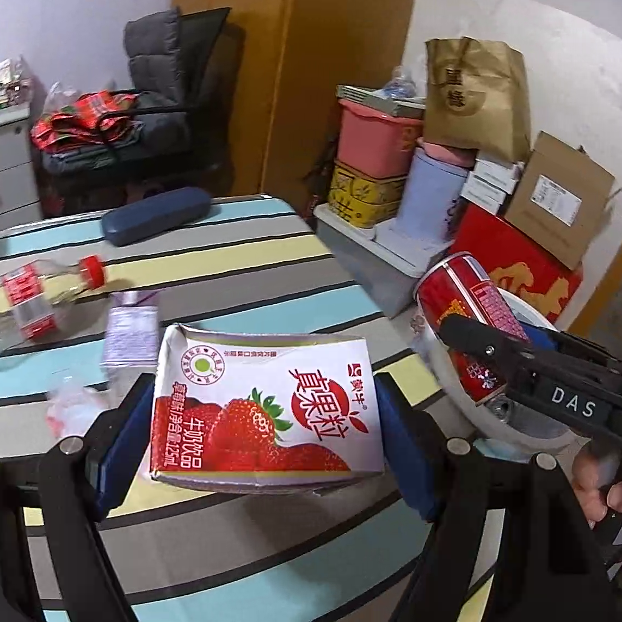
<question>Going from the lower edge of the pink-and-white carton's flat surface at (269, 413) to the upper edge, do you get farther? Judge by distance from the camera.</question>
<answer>yep</answer>
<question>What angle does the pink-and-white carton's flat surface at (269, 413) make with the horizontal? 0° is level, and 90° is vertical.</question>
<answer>9°</answer>
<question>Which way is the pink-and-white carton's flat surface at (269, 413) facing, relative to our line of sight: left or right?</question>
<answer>right</answer>
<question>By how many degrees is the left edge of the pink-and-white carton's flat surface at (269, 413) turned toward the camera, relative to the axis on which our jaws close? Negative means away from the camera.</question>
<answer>6</answer>
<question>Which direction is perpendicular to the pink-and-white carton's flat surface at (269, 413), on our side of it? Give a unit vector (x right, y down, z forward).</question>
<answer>x=0.23, y=-0.59, z=-0.78</answer>
